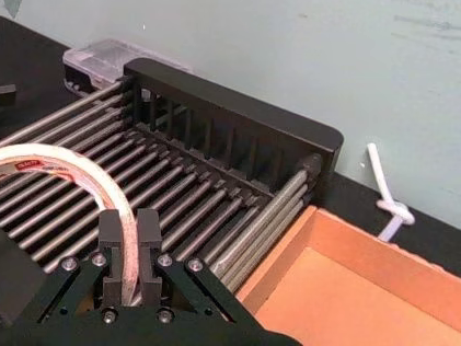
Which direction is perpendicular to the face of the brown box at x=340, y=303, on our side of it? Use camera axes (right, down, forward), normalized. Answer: (0.11, -0.77, -0.63)
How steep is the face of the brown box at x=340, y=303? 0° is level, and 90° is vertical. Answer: 0 degrees
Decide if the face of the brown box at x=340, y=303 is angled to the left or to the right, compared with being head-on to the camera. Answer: right
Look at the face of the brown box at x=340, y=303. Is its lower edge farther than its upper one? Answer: no
